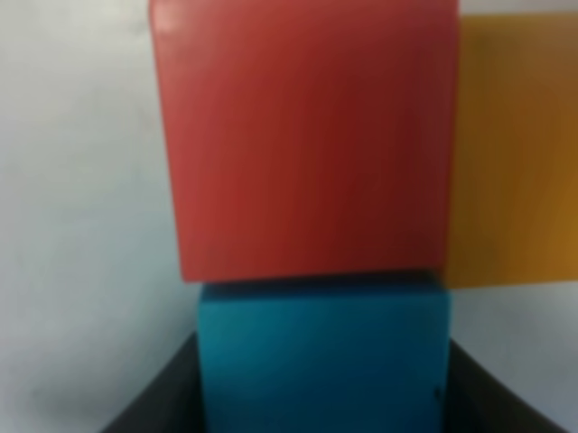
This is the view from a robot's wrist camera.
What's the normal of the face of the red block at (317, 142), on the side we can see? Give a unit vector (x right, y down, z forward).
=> (0.06, 0.32, -0.95)
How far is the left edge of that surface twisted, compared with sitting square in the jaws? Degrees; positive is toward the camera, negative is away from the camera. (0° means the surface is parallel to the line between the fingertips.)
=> 3
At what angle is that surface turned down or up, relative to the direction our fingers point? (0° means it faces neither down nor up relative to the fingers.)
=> up by 4 degrees
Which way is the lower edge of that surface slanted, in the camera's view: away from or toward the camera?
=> away from the camera
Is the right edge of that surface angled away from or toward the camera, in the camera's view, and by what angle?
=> away from the camera by 6 degrees
